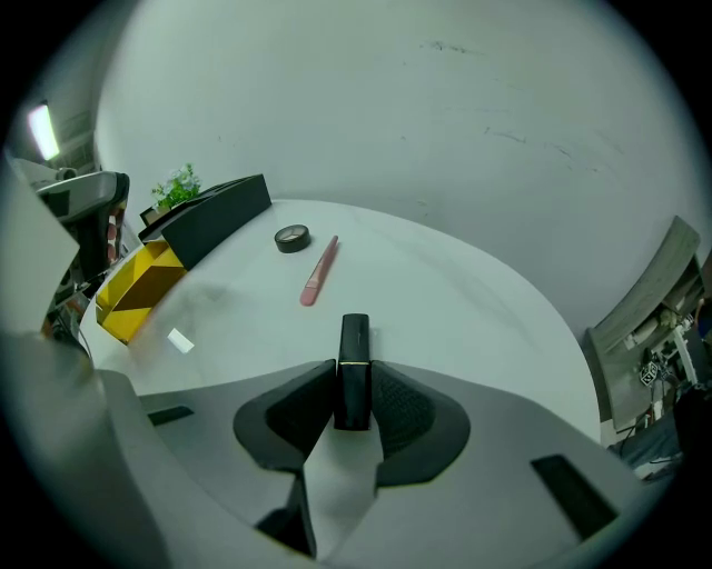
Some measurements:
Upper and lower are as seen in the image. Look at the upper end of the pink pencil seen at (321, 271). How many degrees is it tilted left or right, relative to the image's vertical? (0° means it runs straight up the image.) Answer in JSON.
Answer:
{"direction": "right", "degrees": 26}
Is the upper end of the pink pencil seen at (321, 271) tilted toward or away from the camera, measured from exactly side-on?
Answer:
Away.
